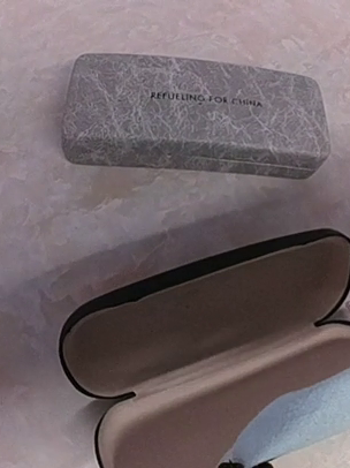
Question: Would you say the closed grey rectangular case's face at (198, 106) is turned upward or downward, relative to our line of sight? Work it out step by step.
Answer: Normal (right, down, forward): (0.12, -0.34, -0.93)
Result: Up.

